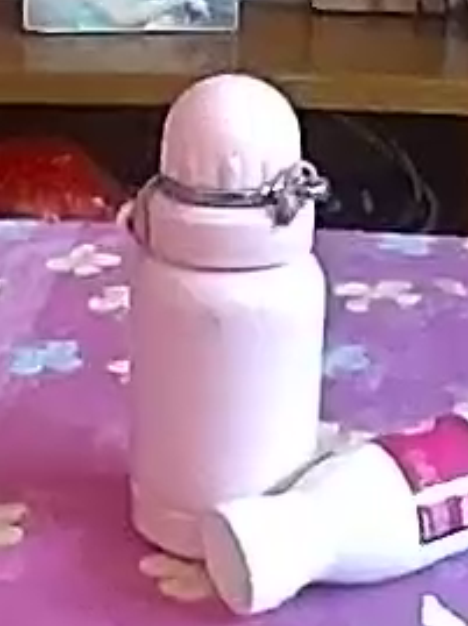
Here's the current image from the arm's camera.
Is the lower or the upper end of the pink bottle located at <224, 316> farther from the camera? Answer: lower
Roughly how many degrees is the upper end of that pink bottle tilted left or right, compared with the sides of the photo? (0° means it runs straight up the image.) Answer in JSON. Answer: {"direction": "right", "degrees": 5}
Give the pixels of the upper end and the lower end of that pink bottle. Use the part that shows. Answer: <245, 75> and <203, 557>
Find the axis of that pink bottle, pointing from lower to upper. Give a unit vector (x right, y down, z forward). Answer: (0.09, -0.96, -0.26)
